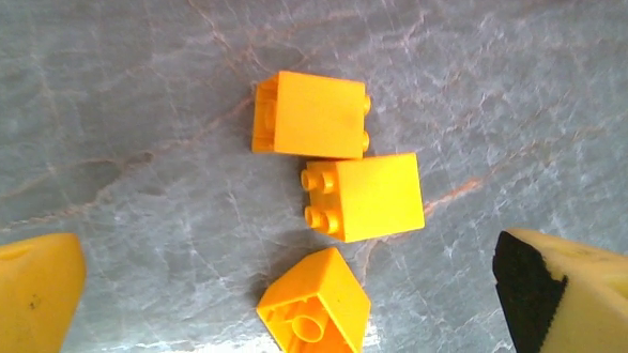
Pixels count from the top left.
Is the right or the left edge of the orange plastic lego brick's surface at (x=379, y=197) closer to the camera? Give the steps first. Normal (right, down, forward): (0.41, 0.02, -0.91)
Result: The left edge.
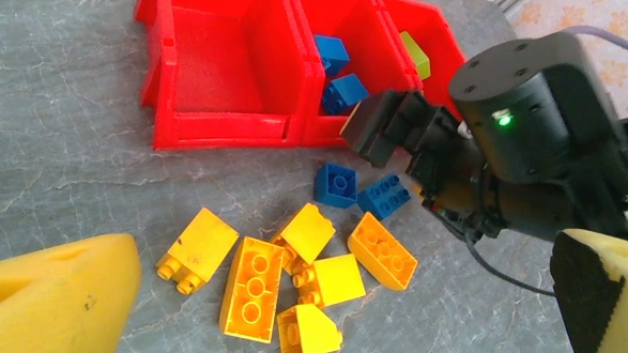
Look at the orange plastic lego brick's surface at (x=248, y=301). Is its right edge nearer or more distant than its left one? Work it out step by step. Normal (right, down, forward): (0.42, -0.43, -0.80)
Result: More distant.
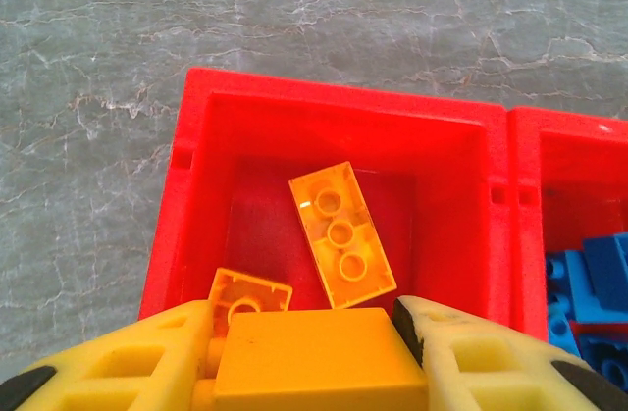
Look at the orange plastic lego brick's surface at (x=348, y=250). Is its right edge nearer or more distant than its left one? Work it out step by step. Normal (right, down, forward): (0.09, -0.16, -0.98)
Result: More distant.
